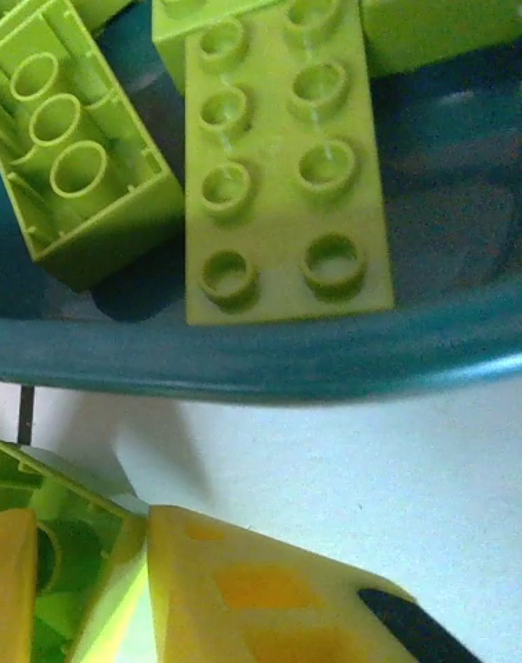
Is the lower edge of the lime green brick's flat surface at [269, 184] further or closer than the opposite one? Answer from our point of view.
closer
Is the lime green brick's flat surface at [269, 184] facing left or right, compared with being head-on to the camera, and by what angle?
left by 14 deg
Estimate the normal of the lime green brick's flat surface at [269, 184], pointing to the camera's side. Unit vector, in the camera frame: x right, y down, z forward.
x=-0.19, y=-0.29, z=-0.94
